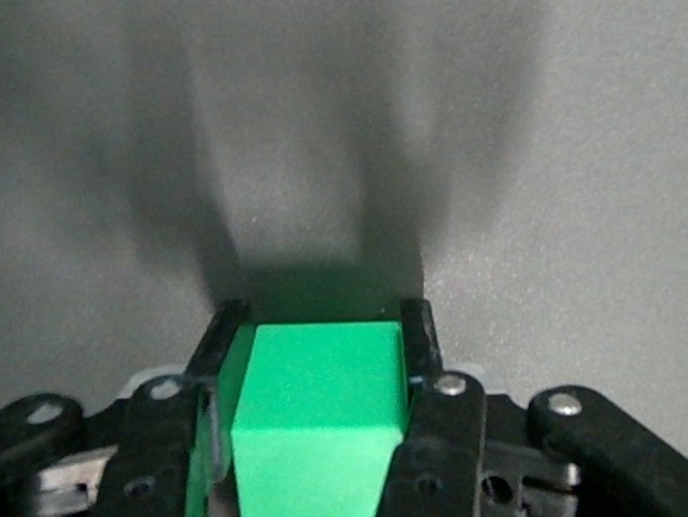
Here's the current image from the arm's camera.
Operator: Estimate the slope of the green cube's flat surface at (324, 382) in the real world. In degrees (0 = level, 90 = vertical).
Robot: 86°
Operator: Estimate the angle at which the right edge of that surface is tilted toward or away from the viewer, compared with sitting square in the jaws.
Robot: 1° toward
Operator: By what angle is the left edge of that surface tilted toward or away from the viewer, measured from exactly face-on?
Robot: 5° away
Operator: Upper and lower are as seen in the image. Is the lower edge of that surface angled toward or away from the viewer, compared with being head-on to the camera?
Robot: toward
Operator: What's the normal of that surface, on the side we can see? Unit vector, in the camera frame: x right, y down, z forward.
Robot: x=-0.05, y=-0.84, z=-0.54
